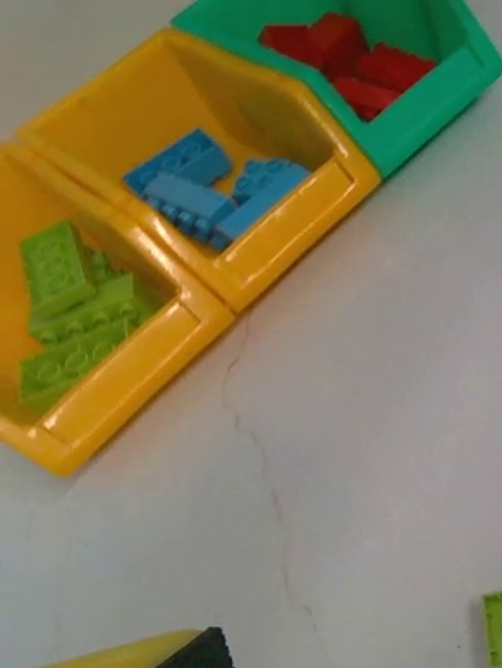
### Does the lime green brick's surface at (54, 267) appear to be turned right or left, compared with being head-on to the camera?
left

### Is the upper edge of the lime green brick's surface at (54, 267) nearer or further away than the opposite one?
further away

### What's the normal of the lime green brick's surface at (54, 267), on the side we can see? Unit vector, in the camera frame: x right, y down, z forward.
[-0.57, -0.45, -0.69]

